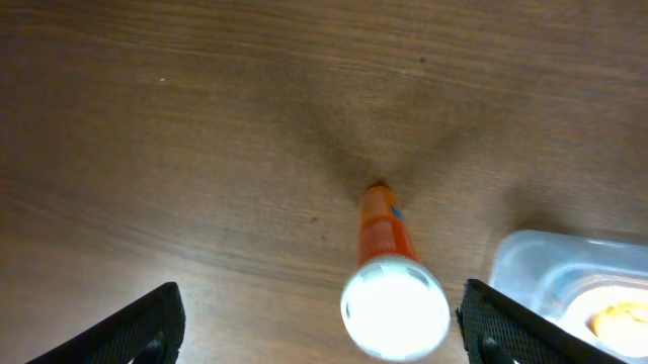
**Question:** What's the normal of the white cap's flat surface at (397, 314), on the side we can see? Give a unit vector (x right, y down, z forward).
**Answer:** x=-0.18, y=0.15, z=-0.97

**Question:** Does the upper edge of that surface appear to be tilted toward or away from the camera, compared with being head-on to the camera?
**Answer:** toward

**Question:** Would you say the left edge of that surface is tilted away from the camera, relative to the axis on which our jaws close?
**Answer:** yes

